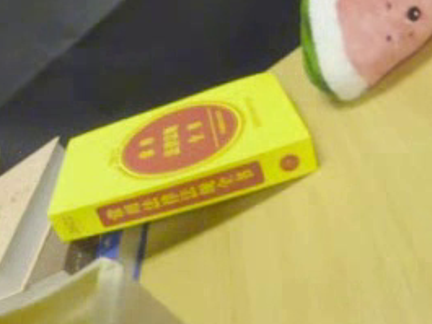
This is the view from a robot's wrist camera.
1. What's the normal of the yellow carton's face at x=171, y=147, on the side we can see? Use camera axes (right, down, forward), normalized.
(-0.29, -0.77, -0.57)
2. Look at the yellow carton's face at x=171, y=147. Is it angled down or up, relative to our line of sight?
Up.
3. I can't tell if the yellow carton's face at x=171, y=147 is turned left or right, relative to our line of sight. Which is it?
Left.
